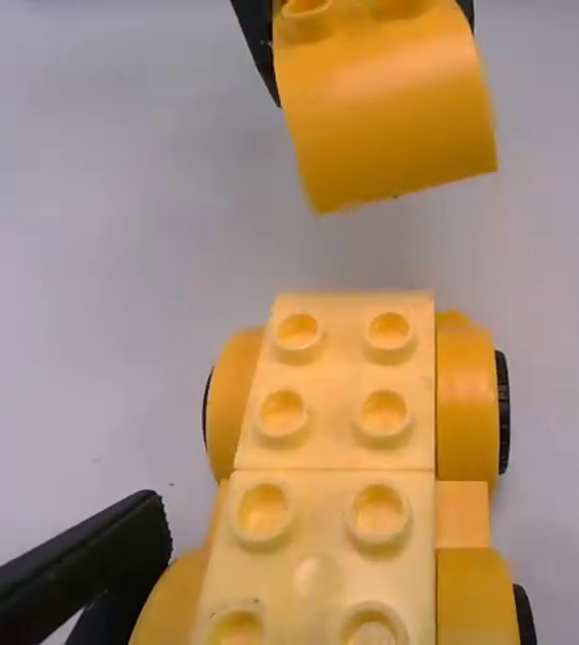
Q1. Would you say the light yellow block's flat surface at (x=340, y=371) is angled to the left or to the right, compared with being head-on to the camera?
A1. left

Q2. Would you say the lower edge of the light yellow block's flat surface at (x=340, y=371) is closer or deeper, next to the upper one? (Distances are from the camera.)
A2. closer

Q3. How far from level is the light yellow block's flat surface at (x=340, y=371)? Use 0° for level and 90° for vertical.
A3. 1°

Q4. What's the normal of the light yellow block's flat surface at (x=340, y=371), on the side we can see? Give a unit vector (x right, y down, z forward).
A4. (-0.21, -0.63, -0.75)

